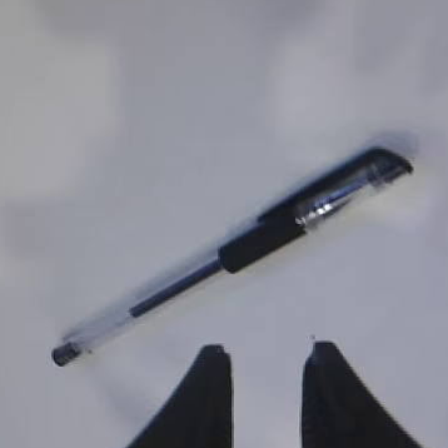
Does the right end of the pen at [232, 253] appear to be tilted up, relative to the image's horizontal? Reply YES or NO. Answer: YES
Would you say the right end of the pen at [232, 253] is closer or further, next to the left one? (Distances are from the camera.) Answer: Closer
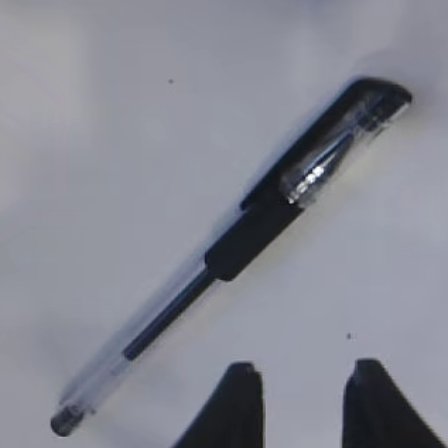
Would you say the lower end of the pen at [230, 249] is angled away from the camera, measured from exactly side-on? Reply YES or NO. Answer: YES
